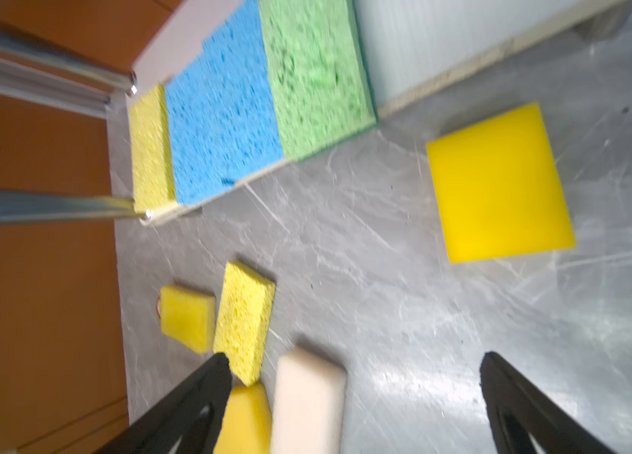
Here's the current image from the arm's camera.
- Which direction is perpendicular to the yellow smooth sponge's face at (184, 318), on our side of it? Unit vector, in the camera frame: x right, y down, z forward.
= (-0.61, 0.02, -0.79)
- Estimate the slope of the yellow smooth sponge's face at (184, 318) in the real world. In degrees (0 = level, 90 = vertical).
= 1 degree
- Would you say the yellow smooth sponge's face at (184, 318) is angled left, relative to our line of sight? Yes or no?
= yes
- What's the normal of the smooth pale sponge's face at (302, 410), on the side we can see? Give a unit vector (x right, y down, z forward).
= (-0.64, 0.04, -0.77)
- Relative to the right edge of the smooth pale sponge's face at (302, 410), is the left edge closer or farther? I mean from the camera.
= farther
